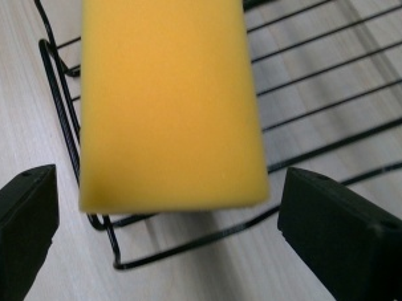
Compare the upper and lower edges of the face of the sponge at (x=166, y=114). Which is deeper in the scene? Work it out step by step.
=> Normal (right, down, forward): (0.06, -0.23, -0.97)
Result: Upper.
